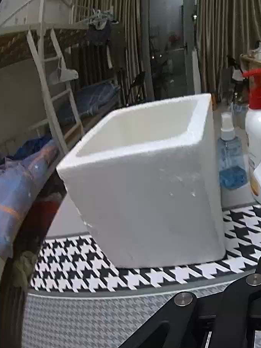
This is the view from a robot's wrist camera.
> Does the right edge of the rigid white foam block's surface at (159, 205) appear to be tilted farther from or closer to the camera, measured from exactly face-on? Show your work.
Normal (right, down, forward): x=-0.30, y=0.54, z=-0.79
Result: closer
